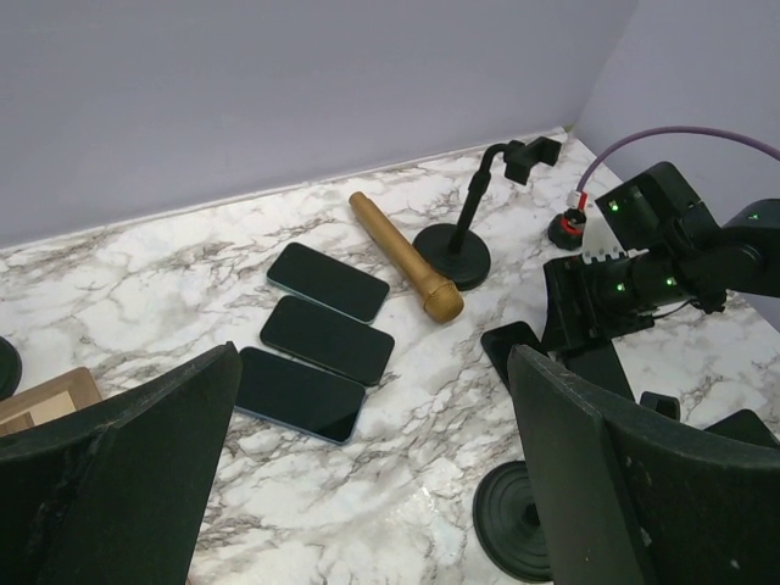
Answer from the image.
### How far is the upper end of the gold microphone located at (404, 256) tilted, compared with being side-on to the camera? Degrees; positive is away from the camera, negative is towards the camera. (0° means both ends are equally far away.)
35

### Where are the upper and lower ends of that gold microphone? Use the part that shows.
(351, 195) and (457, 315)

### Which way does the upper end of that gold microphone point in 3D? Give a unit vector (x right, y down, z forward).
[-0.53, -0.67, 0.52]

